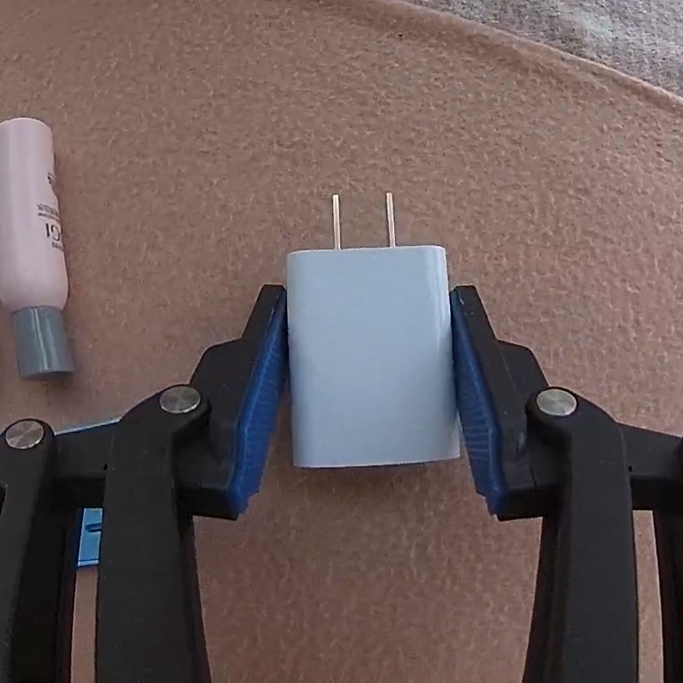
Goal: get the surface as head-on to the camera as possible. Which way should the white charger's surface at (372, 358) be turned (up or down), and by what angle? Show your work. Normal (right, down, forward): [-0.04, -0.05, -1.00]
Result: Turn it down by 1 degree.
